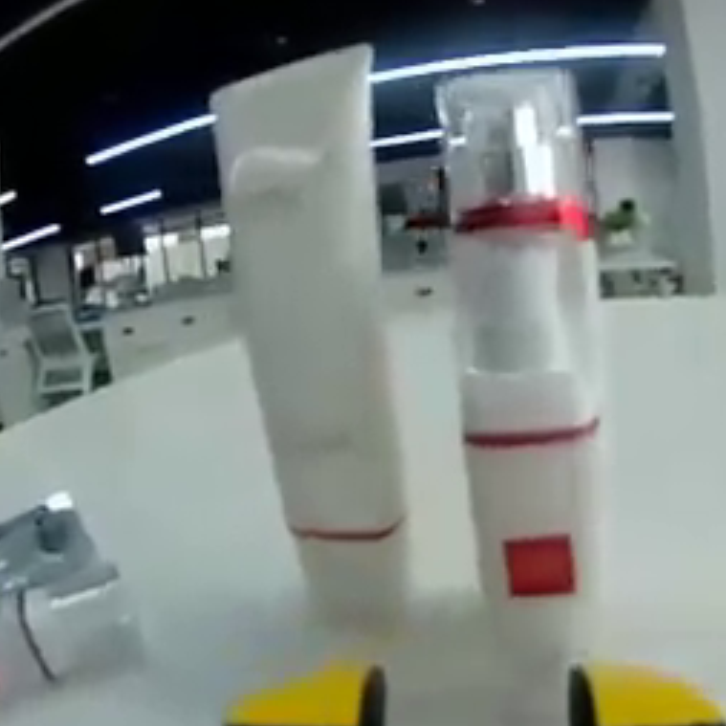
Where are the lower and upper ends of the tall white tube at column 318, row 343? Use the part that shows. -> column 367, row 632 and column 292, row 52
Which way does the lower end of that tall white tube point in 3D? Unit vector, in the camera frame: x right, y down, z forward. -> x=0.13, y=0.98, z=0.13
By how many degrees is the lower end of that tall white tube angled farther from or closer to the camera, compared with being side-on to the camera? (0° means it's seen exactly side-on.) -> 7 degrees farther
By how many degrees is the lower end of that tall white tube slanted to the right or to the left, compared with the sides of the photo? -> 7 degrees right
